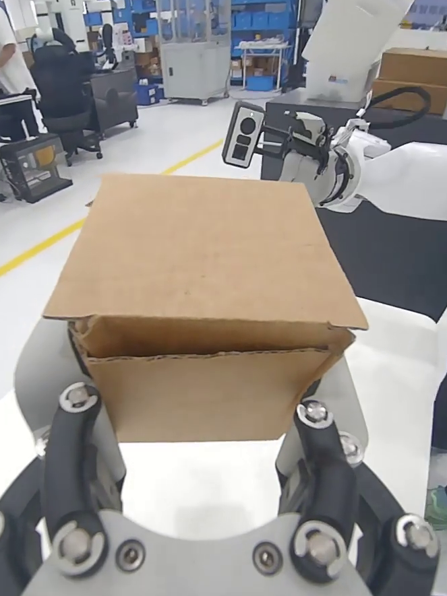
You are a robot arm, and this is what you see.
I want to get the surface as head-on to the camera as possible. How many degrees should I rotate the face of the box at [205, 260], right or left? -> Turn it left by 6°.
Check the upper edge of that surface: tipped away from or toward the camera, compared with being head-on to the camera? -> Away.
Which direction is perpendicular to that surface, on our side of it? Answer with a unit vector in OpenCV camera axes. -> [0.10, -0.71, -0.70]
